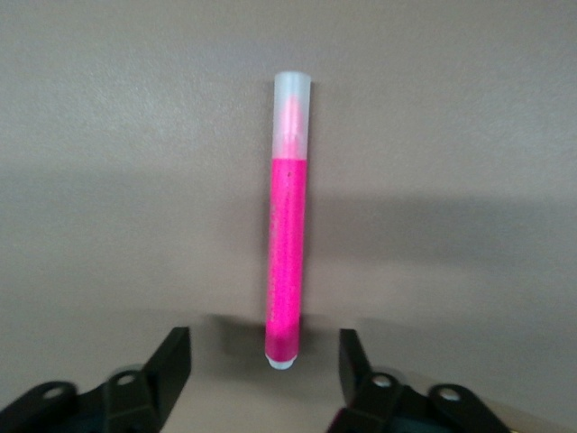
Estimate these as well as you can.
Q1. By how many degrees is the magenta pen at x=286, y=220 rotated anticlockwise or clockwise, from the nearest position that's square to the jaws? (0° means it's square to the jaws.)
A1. 3° clockwise

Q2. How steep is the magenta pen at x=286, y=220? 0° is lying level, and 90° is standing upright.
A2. 4°

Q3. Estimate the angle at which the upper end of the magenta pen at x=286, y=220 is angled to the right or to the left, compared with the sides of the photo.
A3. 2° to the right

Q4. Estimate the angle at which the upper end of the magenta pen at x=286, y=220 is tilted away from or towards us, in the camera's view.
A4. 7° towards us

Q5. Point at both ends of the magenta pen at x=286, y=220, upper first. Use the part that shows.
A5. x=292, y=71 and x=280, y=369

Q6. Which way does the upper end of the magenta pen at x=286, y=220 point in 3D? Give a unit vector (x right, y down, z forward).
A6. (0.04, -1.00, -0.09)

